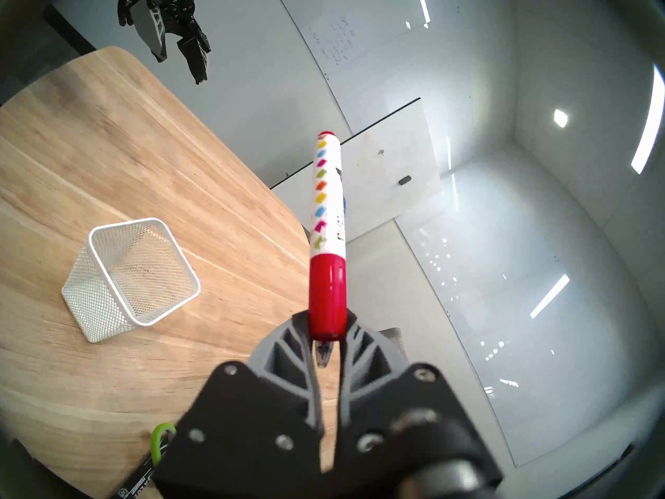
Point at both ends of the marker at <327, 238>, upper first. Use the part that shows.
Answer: <328, 131> and <327, 343>
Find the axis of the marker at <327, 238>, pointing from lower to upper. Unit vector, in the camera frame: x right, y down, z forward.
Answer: x=0.00, y=-0.86, z=0.51
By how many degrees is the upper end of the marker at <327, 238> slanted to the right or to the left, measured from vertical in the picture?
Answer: 0°
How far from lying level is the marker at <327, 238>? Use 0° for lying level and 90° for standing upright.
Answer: 17°
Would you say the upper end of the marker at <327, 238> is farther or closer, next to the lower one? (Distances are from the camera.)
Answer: farther
